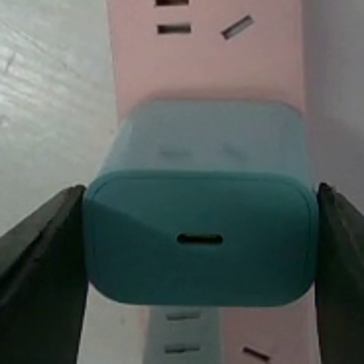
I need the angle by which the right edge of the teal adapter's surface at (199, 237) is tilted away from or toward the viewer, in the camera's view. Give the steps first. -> Normal (right, down, forward): [-0.11, 0.33, -0.94]
Result: Toward by 6°
